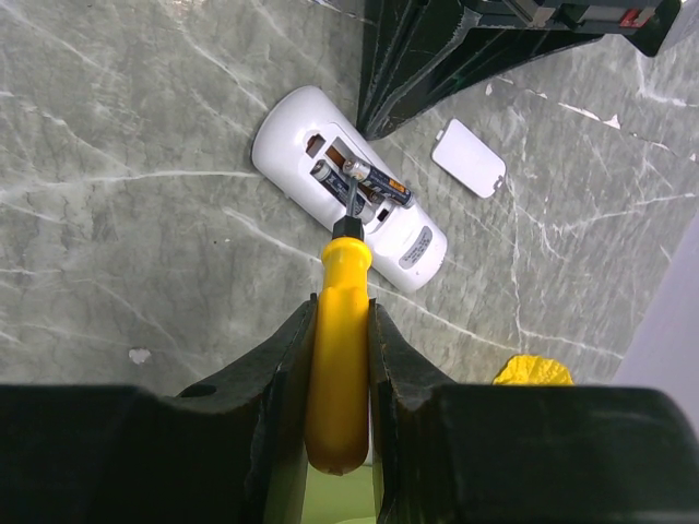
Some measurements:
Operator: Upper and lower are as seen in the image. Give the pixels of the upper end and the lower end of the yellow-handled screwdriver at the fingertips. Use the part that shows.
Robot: x=353, y=179 and x=333, y=474
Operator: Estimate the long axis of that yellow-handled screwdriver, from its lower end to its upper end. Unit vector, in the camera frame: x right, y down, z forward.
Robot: [0.04, -0.70, 0.71]
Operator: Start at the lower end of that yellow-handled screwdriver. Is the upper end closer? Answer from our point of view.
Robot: no
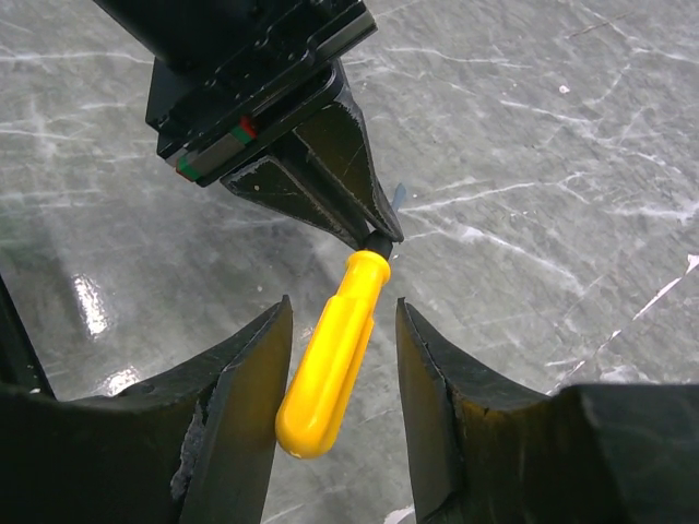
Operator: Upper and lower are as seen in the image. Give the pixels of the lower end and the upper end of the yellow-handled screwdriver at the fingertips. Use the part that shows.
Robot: x=296, y=456 and x=382, y=233
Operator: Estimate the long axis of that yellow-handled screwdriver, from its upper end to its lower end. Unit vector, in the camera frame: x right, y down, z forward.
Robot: [-0.28, 0.65, -0.71]
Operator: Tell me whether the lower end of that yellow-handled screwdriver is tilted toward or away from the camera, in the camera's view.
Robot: toward
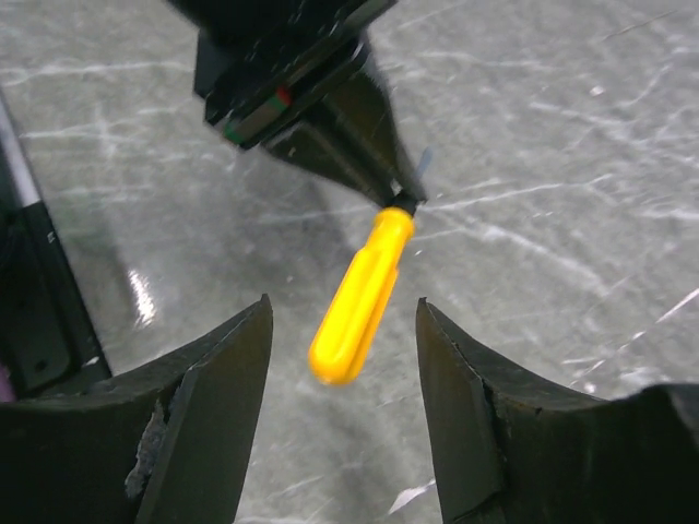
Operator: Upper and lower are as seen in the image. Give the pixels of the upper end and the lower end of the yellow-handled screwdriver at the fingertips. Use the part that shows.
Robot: x=406, y=193 and x=326, y=383
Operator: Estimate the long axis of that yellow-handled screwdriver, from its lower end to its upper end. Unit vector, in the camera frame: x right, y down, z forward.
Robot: [0.34, -0.70, 0.63]
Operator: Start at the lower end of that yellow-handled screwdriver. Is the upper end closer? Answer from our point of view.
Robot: no
